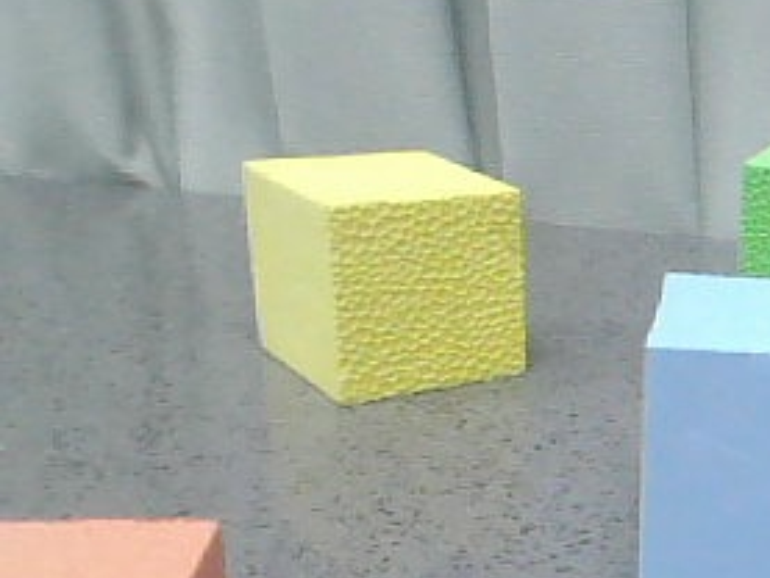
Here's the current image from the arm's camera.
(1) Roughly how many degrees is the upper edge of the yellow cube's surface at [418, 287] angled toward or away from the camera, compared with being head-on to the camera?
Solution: 16 degrees toward
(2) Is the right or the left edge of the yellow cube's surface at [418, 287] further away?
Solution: right
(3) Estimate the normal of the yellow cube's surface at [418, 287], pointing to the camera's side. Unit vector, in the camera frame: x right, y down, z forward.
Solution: [0.41, 0.25, -0.88]
